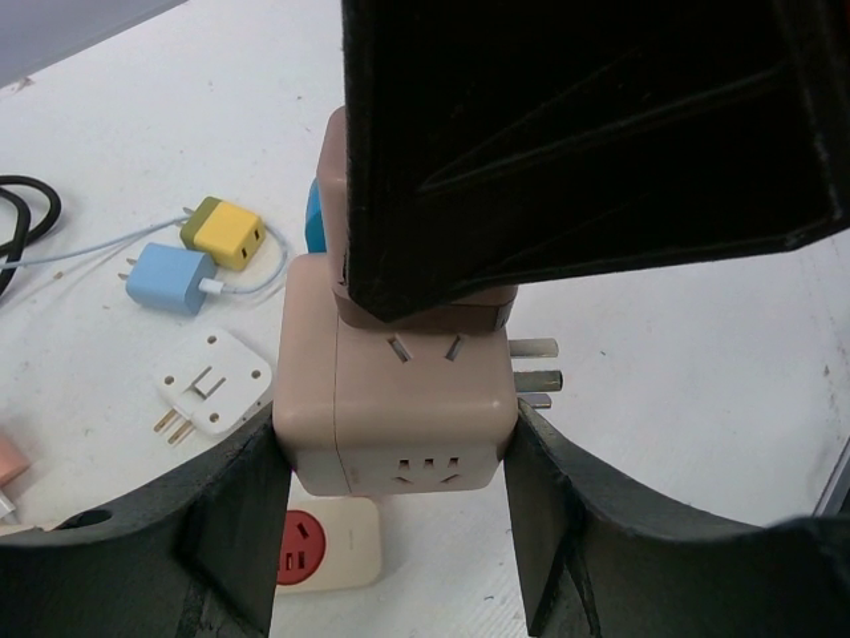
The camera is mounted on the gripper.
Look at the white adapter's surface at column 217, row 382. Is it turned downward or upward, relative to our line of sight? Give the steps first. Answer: Normal (right, down, forward): [0.05, -0.45, -0.89]
Result: up
